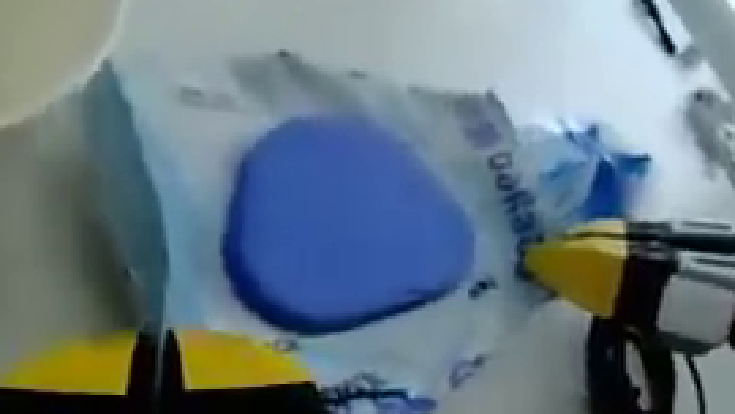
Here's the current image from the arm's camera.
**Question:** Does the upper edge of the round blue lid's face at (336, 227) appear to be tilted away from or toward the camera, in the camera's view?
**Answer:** Away from the camera

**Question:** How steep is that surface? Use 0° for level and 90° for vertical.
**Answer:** 2°

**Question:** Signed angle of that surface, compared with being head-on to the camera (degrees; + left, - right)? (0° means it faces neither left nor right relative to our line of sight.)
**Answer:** -41

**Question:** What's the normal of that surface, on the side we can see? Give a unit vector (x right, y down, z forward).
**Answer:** (0.64, -0.41, -0.65)

